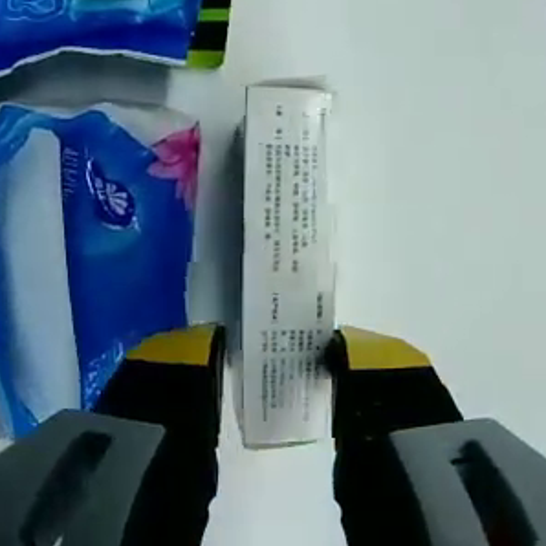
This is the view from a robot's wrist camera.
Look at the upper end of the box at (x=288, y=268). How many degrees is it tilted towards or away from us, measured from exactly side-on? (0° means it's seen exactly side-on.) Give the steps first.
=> Ends: upper (x=289, y=87); lower (x=284, y=447)
Axis, lower to upper (right, down, forward): x=0.02, y=-1.00, z=-0.05
Result: 3 deg towards.
